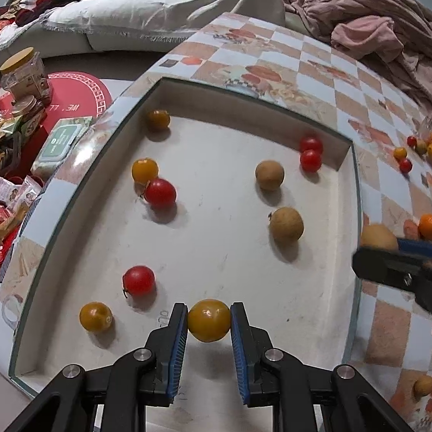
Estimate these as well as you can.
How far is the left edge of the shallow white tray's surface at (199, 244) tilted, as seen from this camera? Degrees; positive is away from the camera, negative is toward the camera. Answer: -4
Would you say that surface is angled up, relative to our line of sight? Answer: Yes
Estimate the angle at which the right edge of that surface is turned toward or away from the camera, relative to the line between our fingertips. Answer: 6° away from the camera
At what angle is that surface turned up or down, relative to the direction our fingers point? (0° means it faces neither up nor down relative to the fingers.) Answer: 34° up
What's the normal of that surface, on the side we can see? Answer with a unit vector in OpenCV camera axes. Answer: x=0.14, y=-0.44, z=-0.88
